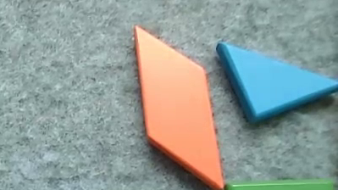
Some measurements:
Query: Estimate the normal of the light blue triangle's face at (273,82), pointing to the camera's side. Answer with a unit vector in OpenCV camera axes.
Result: [0.07, -0.37, -0.93]
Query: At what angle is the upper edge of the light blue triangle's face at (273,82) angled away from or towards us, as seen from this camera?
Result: away by 23 degrees
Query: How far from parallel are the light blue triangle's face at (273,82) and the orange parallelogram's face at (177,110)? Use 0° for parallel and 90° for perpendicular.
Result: 1 degree
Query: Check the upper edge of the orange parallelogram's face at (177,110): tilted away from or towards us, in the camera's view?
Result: away
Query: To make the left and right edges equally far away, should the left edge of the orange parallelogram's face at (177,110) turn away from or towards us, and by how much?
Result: turn it away from us by 6 degrees
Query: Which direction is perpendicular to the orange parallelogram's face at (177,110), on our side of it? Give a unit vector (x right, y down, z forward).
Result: [0.07, -0.38, -0.92]
